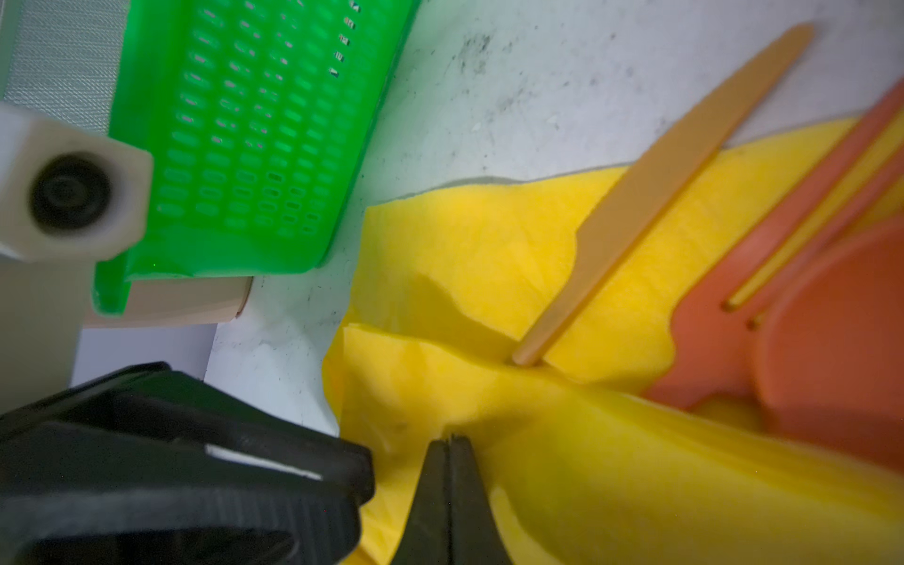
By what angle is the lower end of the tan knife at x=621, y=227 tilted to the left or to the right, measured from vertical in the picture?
38 degrees left
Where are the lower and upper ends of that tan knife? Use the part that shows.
x=515, y=363 and x=786, y=14
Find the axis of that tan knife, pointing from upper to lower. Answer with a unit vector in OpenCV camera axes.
x=-0.54, y=0.79, z=0.29
